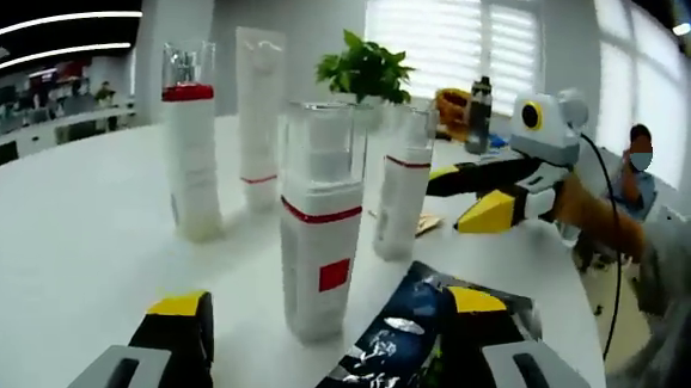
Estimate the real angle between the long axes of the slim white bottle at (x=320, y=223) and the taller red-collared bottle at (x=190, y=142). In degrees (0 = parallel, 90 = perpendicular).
2 degrees
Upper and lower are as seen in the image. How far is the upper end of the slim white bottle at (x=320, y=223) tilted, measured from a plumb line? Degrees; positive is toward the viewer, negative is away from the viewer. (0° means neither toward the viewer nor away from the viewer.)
-4
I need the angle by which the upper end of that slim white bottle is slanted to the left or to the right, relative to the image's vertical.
right by 3 degrees
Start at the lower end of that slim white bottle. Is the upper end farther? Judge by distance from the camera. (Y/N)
N
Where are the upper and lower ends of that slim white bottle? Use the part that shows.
(x=326, y=103) and (x=313, y=341)
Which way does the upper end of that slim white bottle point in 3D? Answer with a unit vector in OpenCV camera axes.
(0.08, -0.94, -0.32)
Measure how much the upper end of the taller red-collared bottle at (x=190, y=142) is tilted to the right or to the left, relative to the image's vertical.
left by 3 degrees
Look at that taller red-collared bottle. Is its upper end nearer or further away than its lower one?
nearer
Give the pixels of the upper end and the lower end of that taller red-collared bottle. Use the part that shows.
(x=190, y=42) and (x=202, y=241)
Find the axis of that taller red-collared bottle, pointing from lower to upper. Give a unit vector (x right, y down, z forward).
(0.07, -0.93, -0.35)
